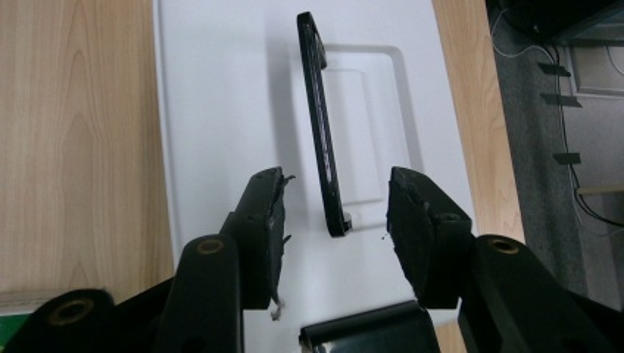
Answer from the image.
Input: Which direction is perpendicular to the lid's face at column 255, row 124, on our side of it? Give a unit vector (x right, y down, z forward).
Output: x=0.28, y=-0.17, z=-0.94
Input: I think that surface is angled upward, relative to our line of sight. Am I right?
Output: Yes
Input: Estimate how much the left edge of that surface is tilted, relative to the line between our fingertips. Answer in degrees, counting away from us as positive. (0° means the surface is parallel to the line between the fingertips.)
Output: -16
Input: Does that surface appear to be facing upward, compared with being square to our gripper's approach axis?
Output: Yes
